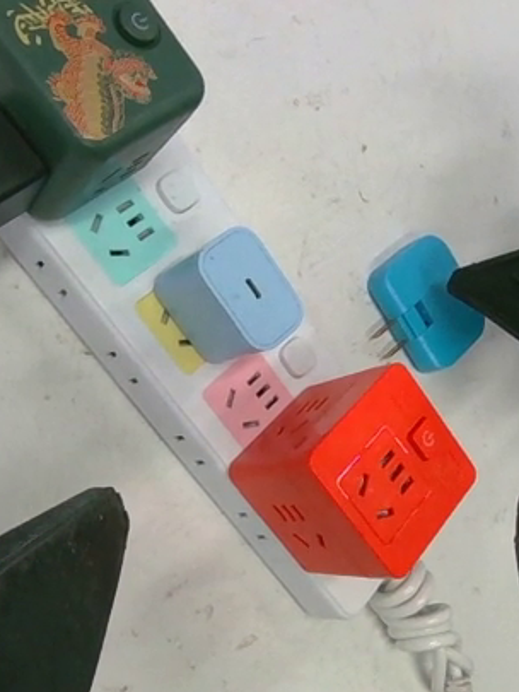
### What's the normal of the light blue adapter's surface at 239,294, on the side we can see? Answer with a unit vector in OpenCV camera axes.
[0.48, -0.13, -0.87]

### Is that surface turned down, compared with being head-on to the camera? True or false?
False.

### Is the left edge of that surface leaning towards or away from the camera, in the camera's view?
Towards the camera.

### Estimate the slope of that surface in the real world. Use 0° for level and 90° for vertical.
6 deg.

